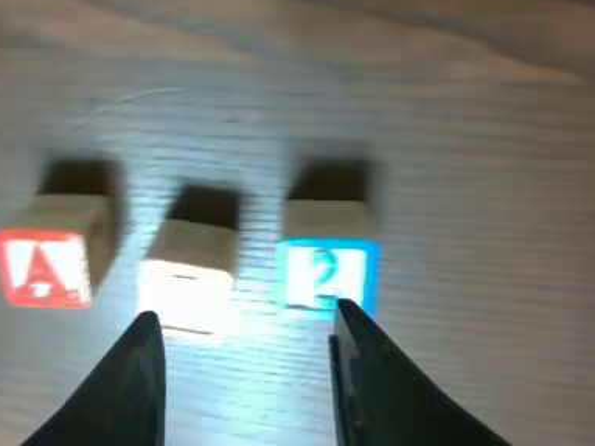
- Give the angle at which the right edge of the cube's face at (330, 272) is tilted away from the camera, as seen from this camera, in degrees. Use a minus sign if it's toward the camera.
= 6
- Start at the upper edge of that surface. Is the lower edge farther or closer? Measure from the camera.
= Farther
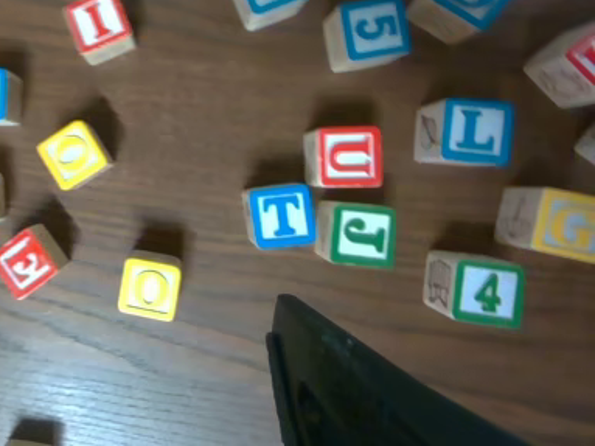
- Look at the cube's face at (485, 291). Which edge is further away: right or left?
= The right edge
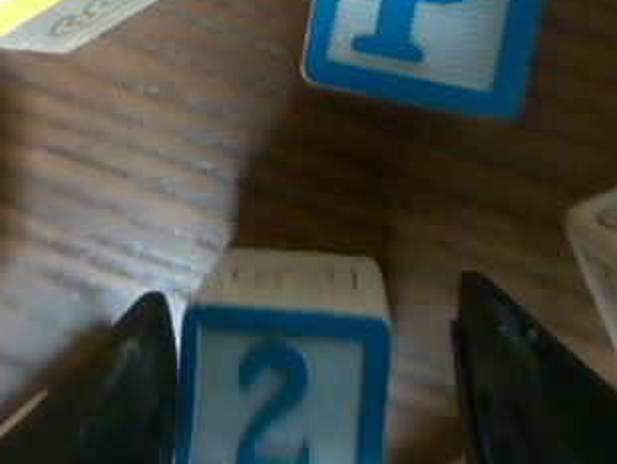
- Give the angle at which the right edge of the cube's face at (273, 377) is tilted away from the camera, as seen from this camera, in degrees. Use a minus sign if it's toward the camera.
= -4
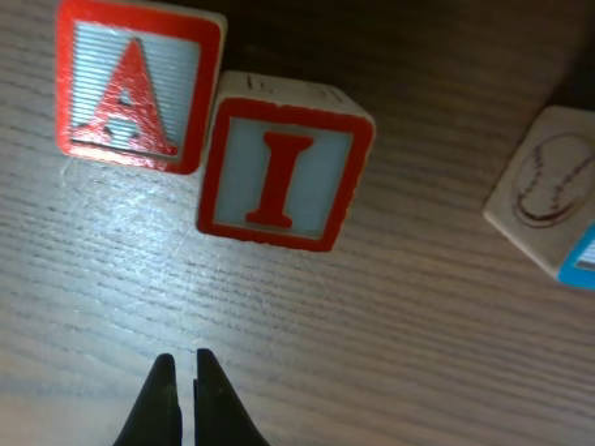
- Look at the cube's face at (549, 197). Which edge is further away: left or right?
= The left edge
